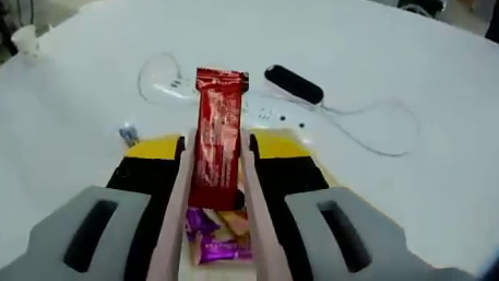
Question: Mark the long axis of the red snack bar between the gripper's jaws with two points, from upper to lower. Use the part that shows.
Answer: [223, 69] and [212, 210]

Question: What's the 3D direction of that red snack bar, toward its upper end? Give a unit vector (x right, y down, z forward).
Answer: x=0.01, y=-0.98, z=0.21

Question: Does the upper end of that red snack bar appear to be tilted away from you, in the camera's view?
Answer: Yes

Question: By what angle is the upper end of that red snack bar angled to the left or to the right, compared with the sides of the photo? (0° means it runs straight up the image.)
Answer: 4° to the right

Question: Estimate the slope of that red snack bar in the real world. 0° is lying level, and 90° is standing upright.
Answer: 18°

